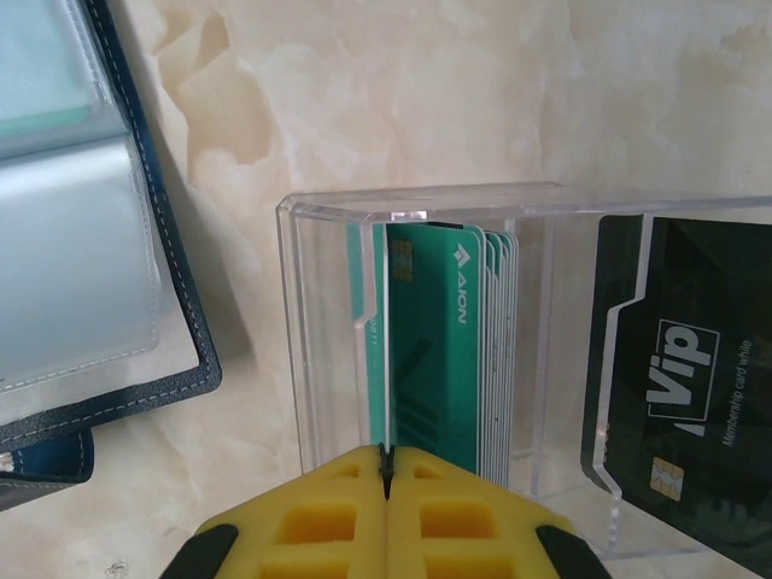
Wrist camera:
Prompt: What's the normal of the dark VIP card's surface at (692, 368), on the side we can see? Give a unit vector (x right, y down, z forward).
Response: [-0.80, 0.24, -0.56]

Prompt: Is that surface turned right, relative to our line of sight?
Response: Nope

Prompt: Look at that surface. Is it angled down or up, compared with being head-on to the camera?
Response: Down

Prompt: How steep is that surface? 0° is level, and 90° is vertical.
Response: 67°

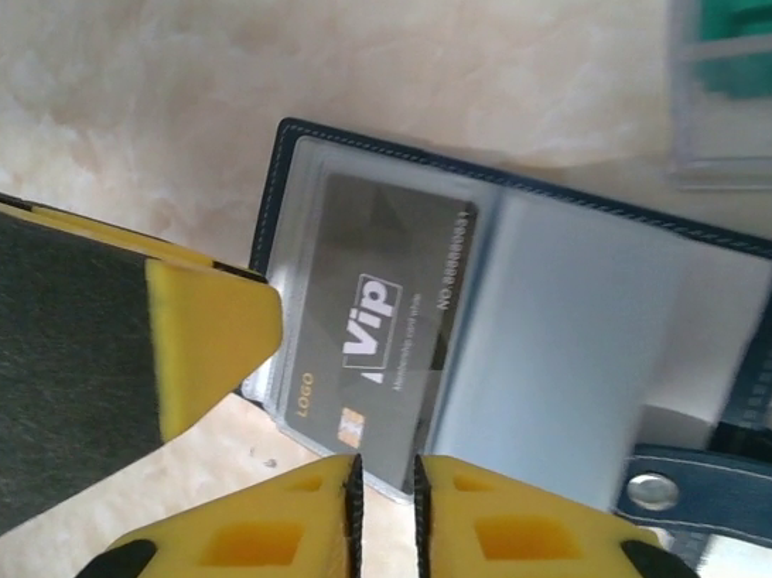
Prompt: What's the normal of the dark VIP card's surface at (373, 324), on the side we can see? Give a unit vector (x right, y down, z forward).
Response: [-0.56, 0.05, -0.83]

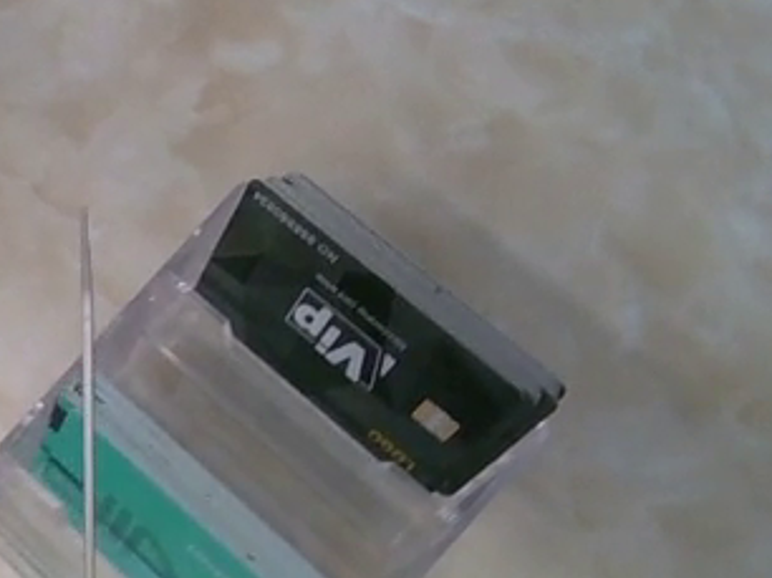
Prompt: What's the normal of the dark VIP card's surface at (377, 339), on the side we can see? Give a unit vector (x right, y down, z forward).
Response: [-0.45, 0.48, -0.75]

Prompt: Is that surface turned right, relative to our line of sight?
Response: Nope

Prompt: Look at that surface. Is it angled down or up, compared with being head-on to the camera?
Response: Down

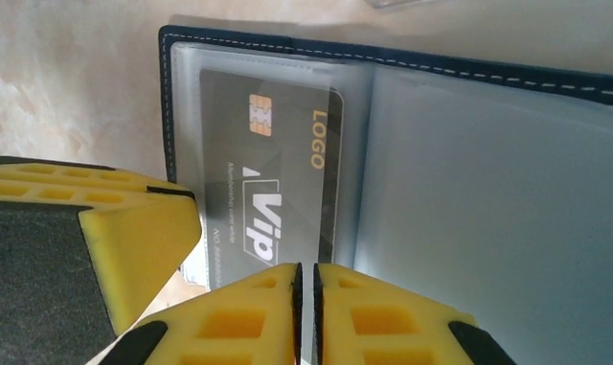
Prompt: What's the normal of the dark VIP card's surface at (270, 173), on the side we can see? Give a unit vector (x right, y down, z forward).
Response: [-0.60, 0.30, -0.74]

